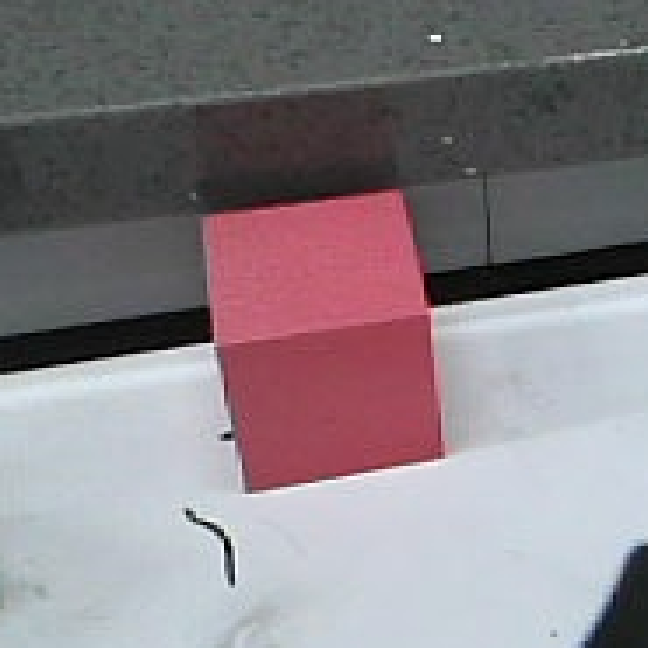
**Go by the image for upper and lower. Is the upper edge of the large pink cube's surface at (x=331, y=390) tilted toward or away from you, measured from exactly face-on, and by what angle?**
toward me by 43 deg

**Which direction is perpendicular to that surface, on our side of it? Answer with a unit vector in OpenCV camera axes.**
(0.10, 0.65, -0.75)

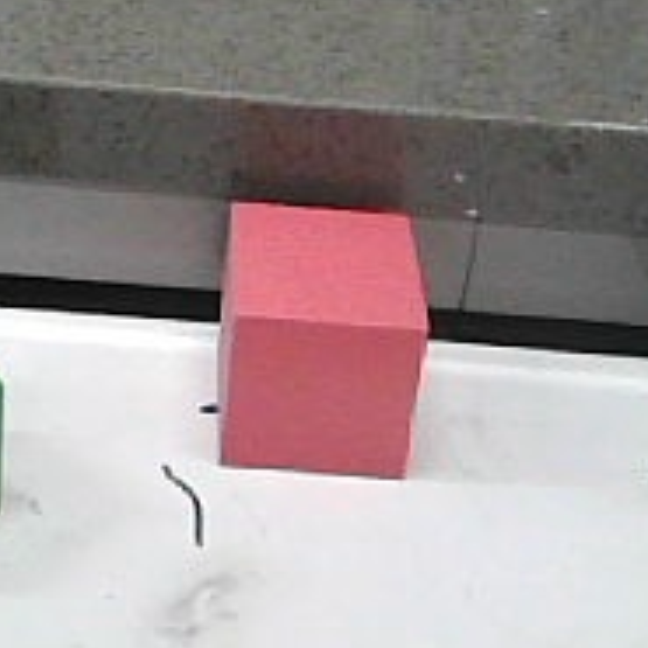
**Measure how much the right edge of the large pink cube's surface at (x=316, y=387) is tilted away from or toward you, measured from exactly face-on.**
away from me by 2 deg

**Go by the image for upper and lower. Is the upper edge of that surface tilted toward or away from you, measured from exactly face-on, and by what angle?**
toward me by 42 deg

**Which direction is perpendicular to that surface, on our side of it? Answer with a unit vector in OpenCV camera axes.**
(0.04, 0.64, -0.77)

